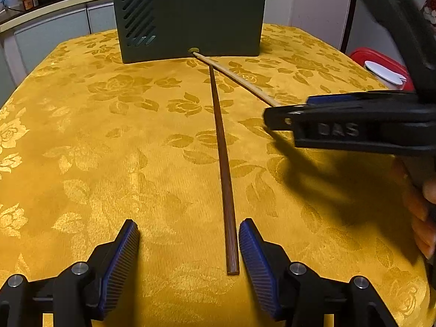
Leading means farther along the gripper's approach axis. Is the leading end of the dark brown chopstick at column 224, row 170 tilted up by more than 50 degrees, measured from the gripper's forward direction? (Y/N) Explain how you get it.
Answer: Ends: upper column 210, row 65; lower column 233, row 275
Axis, lower to upper (right, down, forward): (-0.07, -0.73, 0.69)
Fingers: (-0.14, -0.24, 0.96)
Result: N
